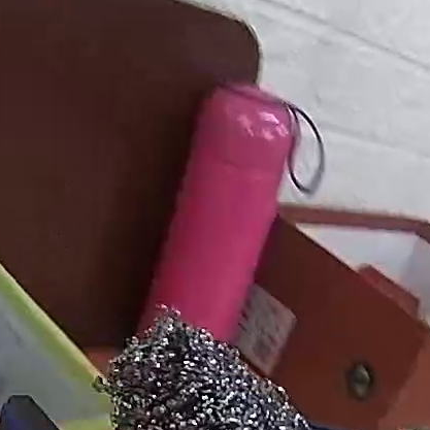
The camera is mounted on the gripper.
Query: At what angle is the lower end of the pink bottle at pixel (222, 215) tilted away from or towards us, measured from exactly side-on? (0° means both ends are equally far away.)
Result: Away by 15°
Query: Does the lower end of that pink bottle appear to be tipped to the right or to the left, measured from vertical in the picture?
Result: Left
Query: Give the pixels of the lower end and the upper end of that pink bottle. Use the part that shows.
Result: (182, 342) and (256, 87)
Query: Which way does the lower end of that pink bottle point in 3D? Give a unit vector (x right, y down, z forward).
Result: x=-0.28, y=0.93, z=0.26
